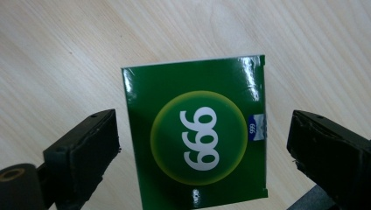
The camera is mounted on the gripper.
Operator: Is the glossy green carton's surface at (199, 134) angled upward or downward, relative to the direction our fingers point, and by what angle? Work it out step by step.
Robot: Normal (right, down, forward): [0.10, 0.16, -0.98]
Fingers: [-0.01, -0.31, 0.95]
Result: 9° up.
